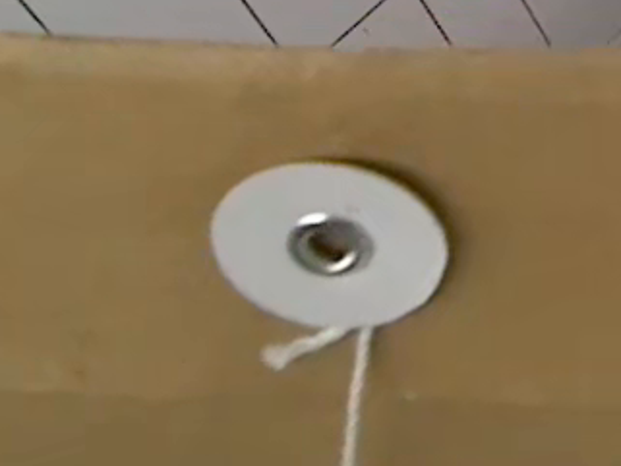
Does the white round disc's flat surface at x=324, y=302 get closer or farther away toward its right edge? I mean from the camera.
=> Closer
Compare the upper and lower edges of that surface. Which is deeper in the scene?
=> The lower edge
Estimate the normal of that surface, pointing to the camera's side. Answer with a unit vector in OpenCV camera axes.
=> [-0.35, 0.67, -0.65]
